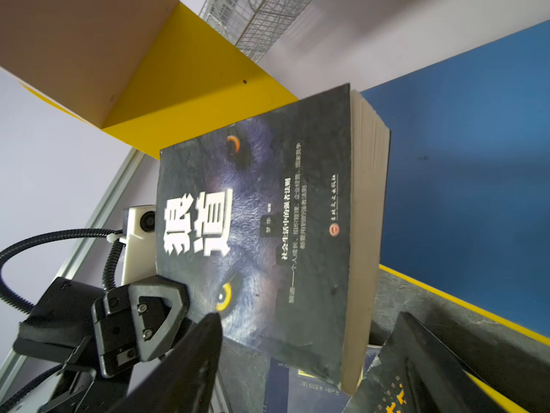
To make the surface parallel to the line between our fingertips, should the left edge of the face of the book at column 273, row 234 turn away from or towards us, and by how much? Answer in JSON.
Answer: {"turn": "towards", "degrees": 39}
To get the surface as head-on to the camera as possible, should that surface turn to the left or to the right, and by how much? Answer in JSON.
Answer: {"turn": "right", "degrees": 46}
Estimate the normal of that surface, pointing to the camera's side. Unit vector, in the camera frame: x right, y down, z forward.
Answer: x=-0.72, y=-0.06, z=-0.69
